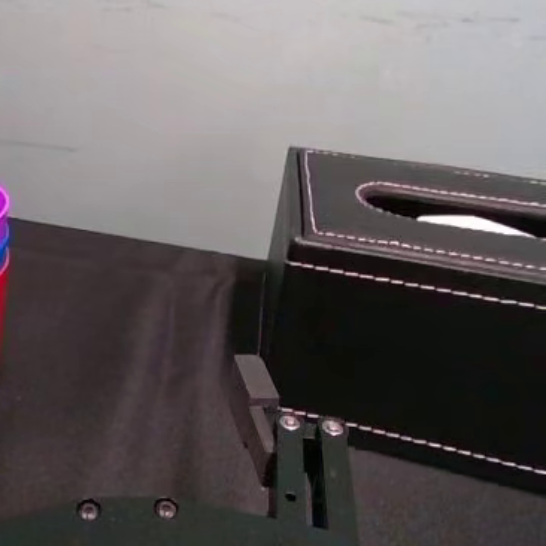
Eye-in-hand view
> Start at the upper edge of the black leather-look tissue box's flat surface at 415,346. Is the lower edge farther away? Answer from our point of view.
Yes.
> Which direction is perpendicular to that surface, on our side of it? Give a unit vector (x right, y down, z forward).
(-0.01, 0.48, -0.88)
